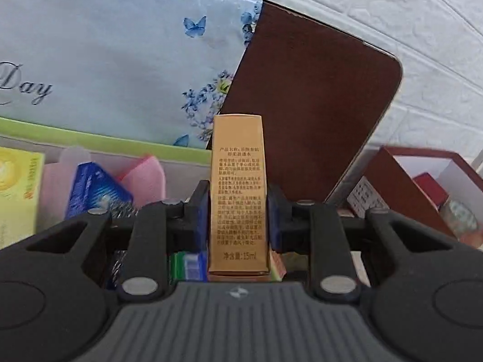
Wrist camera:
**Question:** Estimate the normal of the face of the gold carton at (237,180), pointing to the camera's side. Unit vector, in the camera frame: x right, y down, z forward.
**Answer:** [-0.05, -0.50, -0.87]

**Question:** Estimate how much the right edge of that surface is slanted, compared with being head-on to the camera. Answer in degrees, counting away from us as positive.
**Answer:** -4

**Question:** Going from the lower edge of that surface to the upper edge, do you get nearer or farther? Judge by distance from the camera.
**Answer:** farther

